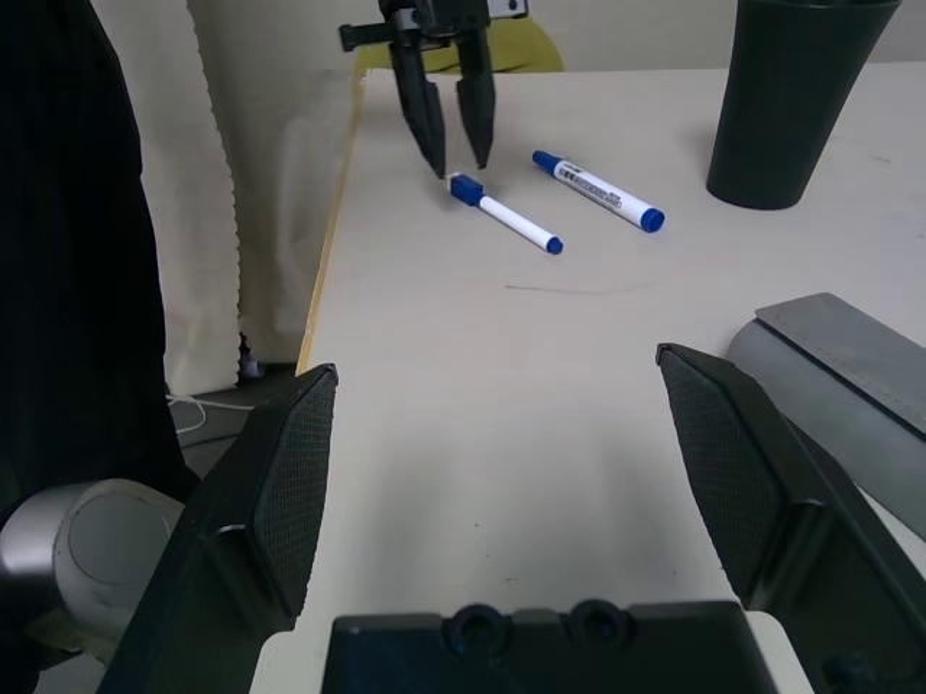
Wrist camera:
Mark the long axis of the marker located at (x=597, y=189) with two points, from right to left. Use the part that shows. (x=663, y=225) and (x=533, y=154)
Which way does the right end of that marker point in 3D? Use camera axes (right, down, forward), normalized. [0.48, 0.54, -0.69]
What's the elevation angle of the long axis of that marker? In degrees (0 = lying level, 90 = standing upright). 0 degrees
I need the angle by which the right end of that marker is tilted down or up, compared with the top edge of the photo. 29 degrees down
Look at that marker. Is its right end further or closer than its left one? Closer
